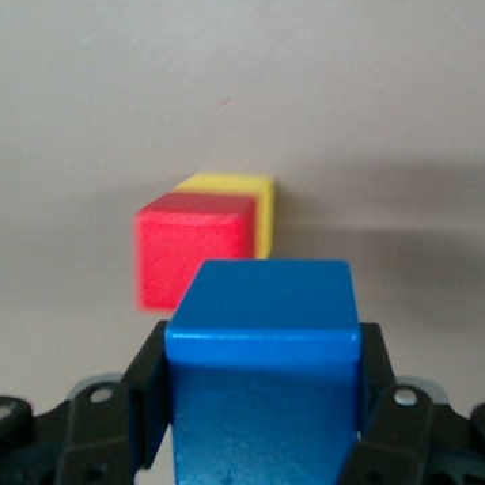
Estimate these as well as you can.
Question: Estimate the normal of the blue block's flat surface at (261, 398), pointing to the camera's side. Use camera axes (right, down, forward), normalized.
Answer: [-0.12, 0.26, -0.96]

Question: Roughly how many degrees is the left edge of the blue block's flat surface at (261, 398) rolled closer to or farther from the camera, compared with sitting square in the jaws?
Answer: farther by 1 deg

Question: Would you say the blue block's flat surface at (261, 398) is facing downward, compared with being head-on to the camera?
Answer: yes

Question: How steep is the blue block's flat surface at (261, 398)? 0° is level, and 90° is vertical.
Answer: 6 deg

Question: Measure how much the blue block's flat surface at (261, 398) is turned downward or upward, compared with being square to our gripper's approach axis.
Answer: 0 deg

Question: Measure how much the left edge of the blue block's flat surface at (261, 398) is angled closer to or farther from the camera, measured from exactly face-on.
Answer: farther by 5 deg

